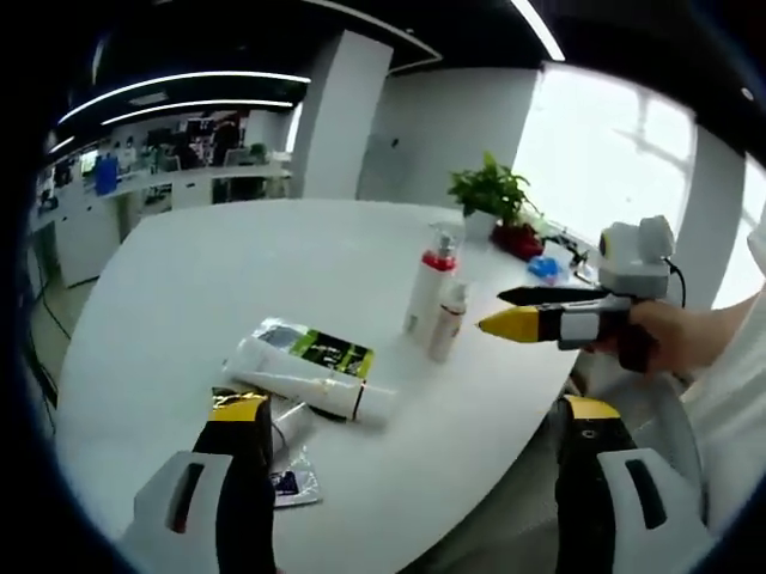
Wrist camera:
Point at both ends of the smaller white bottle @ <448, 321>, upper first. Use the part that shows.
<462, 281> and <434, 360>
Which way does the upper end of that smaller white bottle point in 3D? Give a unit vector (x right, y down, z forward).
x=0.17, y=-0.88, z=-0.44
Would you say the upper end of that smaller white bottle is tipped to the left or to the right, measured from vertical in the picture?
to the right
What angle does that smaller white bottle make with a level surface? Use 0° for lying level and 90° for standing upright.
88°
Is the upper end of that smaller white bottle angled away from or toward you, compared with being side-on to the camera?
toward me
